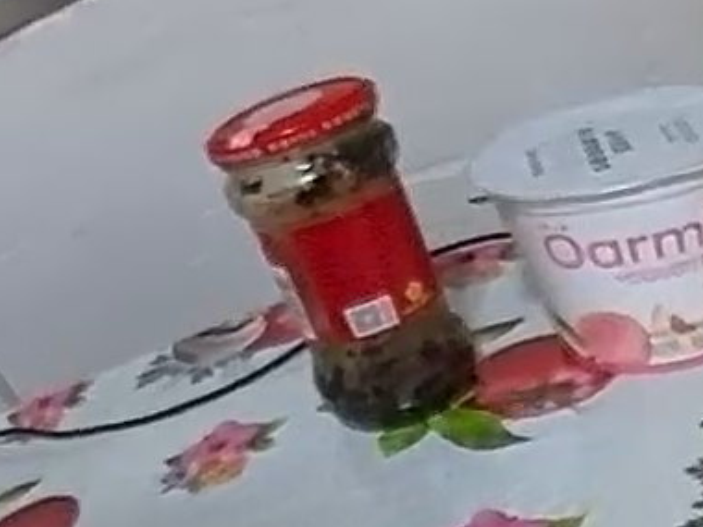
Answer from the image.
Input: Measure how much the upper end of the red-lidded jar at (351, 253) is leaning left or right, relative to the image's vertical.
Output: 22 degrees left
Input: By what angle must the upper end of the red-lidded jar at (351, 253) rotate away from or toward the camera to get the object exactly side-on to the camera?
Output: turn it 21 degrees away from the camera
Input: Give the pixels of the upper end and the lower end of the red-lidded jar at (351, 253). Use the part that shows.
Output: (285, 91) and (415, 417)
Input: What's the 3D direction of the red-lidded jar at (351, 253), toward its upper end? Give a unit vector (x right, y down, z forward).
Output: (-0.33, -0.87, -0.35)
